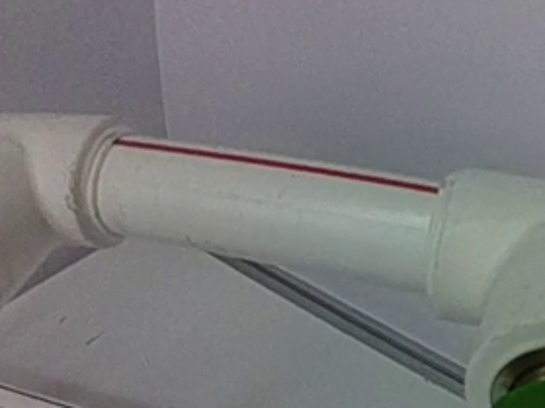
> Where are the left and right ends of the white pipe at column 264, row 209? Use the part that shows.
column 96, row 180 and column 432, row 241
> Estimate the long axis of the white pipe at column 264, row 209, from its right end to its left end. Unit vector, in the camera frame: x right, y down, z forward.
[-0.91, -0.17, 0.37]
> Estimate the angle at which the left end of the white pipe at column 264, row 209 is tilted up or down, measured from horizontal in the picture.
Up by 10 degrees.
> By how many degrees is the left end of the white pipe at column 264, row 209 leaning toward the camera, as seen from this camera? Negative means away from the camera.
-24
